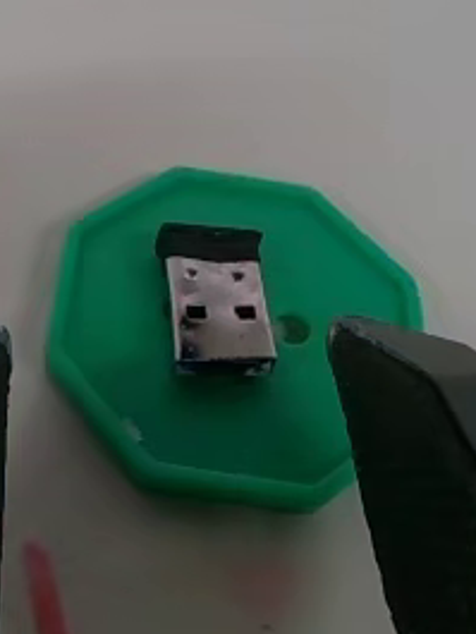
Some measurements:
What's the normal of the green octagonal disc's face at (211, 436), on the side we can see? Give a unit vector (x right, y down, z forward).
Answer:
(0.20, -0.58, -0.79)
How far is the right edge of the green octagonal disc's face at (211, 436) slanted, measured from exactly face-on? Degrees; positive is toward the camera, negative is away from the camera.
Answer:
-12
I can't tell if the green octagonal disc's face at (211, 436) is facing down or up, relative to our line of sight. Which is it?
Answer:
up
